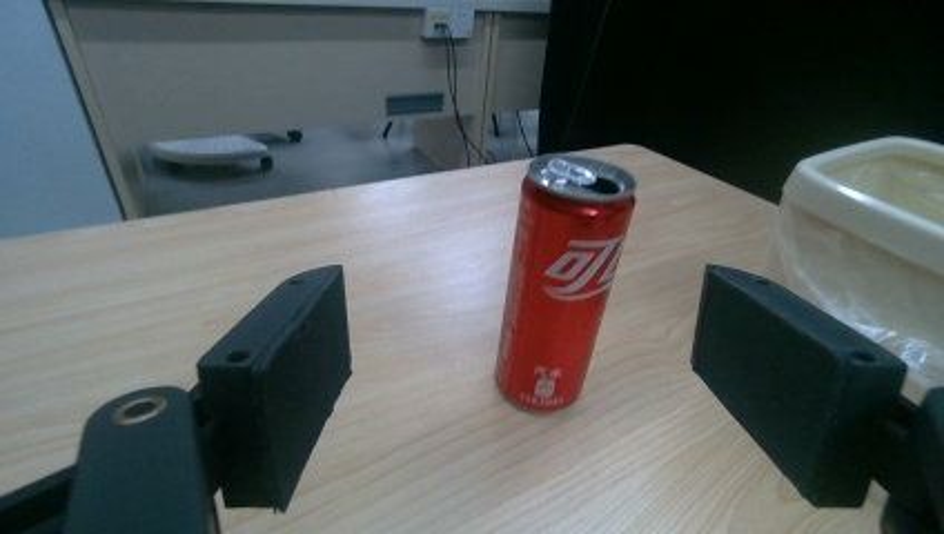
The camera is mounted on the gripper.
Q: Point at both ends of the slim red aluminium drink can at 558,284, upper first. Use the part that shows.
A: 583,156 and 533,411
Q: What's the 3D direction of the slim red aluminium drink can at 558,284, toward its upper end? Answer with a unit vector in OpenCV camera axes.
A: x=0.07, y=-0.86, z=-0.51
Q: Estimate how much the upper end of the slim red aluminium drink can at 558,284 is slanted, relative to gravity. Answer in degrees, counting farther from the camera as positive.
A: 3
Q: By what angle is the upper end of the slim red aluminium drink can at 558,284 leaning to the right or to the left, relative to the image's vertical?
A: 11 deg right
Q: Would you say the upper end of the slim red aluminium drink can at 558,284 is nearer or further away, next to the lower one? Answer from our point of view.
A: nearer
